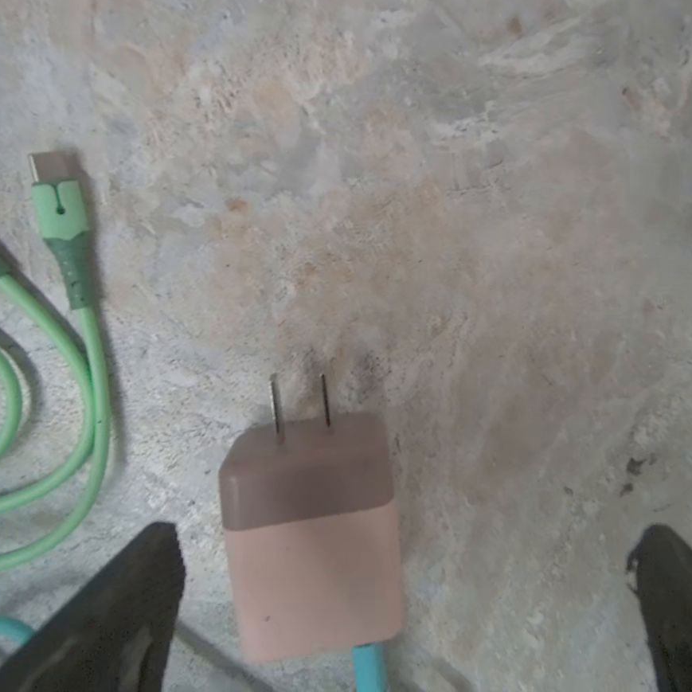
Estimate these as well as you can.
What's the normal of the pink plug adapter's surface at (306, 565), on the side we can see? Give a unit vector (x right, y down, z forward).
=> (0.00, 0.27, -0.96)
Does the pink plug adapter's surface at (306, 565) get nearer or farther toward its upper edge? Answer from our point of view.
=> nearer
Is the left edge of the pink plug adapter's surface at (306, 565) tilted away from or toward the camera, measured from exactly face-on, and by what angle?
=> away by 4°
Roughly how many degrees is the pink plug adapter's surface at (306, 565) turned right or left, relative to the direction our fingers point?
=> right by 6°
